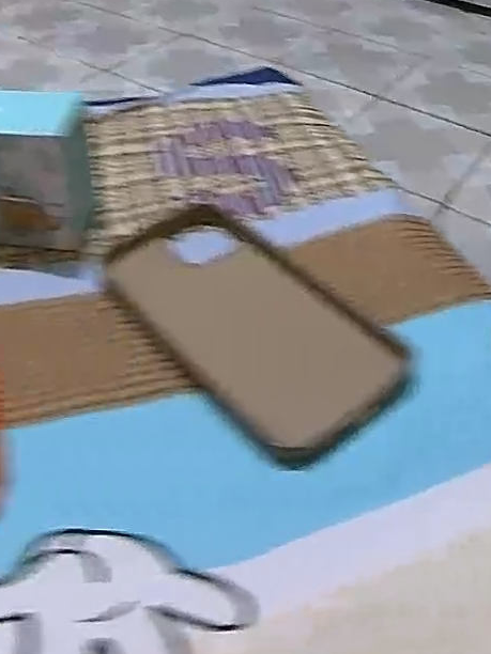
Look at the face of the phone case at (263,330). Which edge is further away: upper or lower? The upper edge
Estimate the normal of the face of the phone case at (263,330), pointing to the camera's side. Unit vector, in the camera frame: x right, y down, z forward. x=-0.01, y=-0.69, z=-0.73
